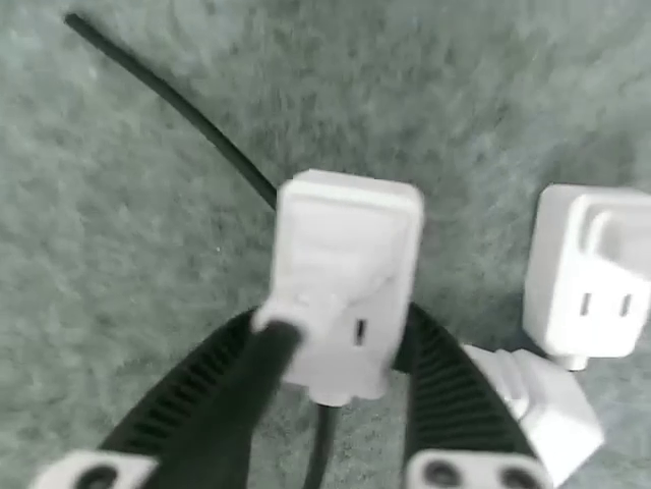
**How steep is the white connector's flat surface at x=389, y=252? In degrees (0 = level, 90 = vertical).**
9 deg

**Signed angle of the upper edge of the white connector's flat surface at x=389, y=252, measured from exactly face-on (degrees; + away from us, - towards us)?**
-17

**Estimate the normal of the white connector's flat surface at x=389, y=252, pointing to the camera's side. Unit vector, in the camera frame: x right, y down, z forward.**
x=-0.09, y=0.27, z=-0.96

